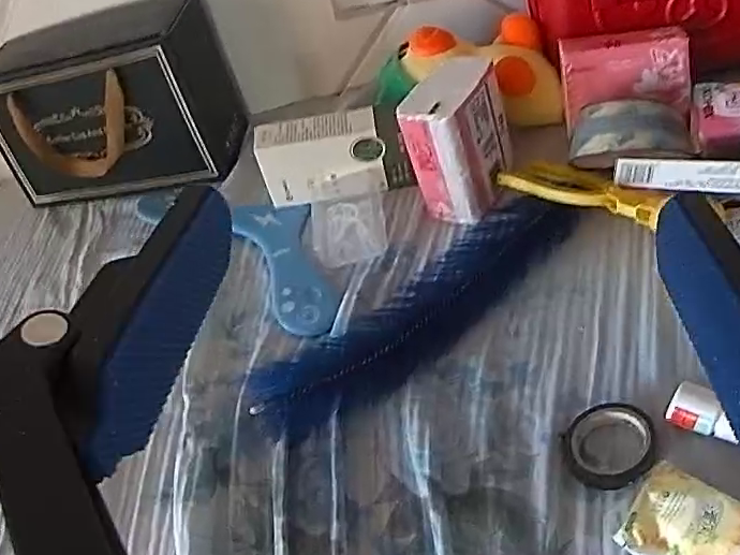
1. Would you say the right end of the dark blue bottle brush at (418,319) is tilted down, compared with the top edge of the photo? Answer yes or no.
No
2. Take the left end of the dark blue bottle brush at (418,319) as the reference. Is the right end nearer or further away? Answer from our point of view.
Further away
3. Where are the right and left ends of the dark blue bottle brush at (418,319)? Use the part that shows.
(565,196) and (263,431)
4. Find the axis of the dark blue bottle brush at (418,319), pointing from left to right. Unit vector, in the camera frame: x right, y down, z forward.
x=0.78, y=-0.58, z=0.24
